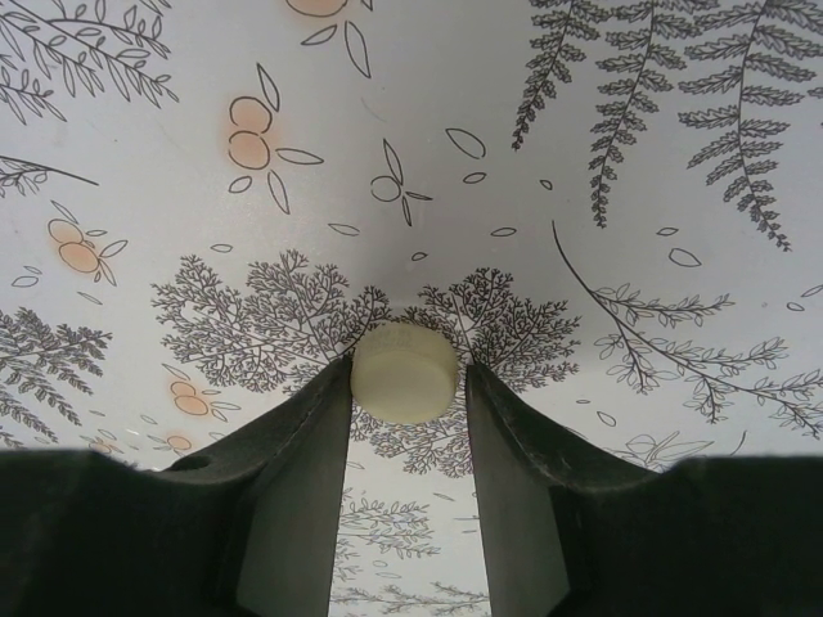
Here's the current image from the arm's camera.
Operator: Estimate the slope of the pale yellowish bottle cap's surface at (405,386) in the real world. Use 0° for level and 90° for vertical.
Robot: 7°
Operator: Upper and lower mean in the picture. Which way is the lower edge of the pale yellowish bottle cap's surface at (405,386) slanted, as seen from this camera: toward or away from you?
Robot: away from me
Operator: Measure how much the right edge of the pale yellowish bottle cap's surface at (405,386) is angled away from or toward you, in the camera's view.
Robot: 6° toward me
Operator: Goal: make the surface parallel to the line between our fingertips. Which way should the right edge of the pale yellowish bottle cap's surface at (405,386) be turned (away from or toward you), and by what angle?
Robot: turn it 3° away from me
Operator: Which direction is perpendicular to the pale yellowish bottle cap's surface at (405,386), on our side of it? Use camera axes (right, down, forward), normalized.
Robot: x=-0.07, y=0.52, z=-0.85
